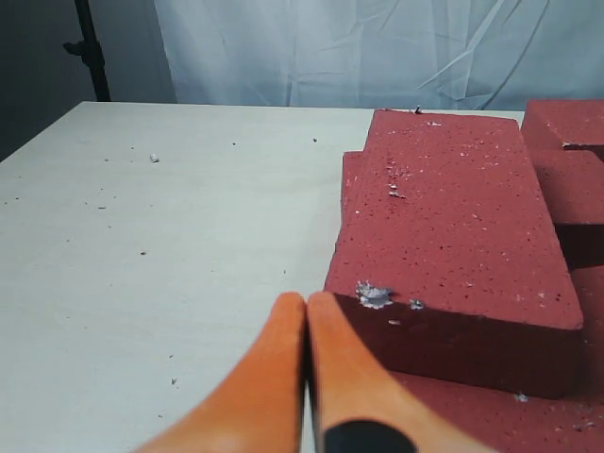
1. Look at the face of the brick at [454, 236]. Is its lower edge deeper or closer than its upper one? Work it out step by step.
Normal (right, down, forward): x=-0.02, y=-0.80, z=-0.60
Result: Closer.
